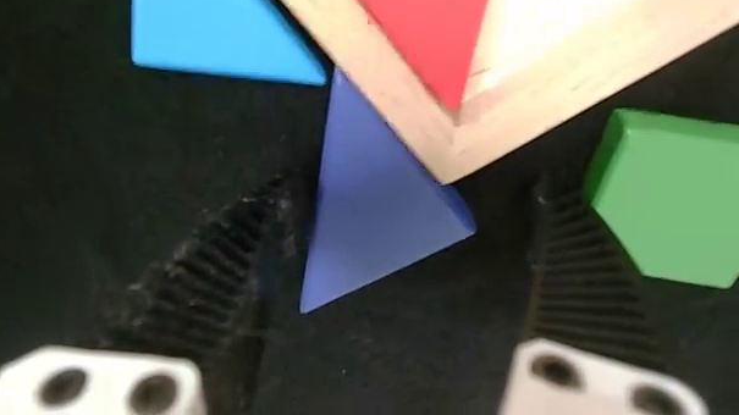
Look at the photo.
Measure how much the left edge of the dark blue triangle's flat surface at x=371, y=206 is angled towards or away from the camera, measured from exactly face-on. 6° away from the camera
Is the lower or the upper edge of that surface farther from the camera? the lower edge
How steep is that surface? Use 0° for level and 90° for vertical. 4°
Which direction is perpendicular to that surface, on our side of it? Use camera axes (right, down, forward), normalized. x=-0.08, y=0.60, z=-0.80
